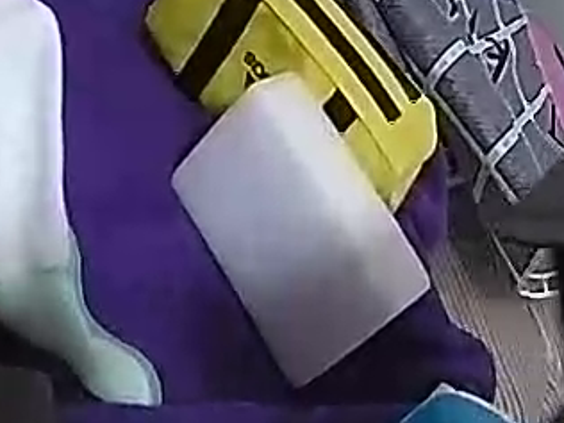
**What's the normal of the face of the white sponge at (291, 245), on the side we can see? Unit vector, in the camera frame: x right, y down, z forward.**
(-0.43, 0.19, -0.88)

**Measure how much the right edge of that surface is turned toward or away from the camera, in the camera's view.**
Toward the camera by 26°.

